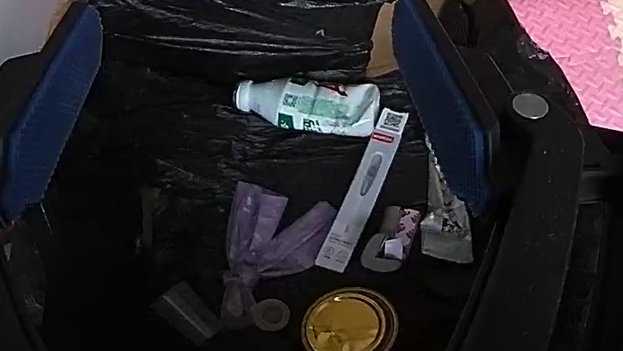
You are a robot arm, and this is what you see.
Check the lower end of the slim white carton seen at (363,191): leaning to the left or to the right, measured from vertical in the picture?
Left.
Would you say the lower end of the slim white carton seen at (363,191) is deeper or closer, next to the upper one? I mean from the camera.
Closer.
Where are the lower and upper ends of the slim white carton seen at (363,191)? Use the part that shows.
(327,270) and (396,110)
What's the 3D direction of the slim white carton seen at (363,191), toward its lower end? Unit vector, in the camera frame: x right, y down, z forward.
(-0.39, 0.90, -0.18)
